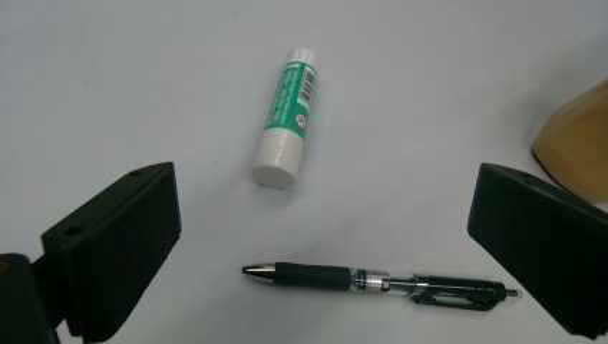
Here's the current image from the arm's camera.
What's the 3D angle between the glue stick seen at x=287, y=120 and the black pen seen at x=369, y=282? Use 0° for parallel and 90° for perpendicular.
86 deg.
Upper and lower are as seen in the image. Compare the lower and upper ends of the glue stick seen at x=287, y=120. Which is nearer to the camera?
Lower.
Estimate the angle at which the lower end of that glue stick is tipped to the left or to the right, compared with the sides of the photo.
13 deg left.
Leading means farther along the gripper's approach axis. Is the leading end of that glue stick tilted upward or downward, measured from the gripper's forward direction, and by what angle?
44 deg up.
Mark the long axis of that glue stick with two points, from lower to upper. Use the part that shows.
x=272, y=187 and x=304, y=48
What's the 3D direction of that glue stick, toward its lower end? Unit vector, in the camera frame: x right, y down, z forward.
(-0.16, 0.87, -0.47)
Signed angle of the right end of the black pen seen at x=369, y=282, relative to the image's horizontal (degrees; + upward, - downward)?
-6
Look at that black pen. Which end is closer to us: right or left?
Left.
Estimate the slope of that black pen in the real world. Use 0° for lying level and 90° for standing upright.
1 deg.
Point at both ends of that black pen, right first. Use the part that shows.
x=520, y=299 and x=243, y=268
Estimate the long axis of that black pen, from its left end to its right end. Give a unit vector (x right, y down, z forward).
(0.98, 0.15, 0.10)
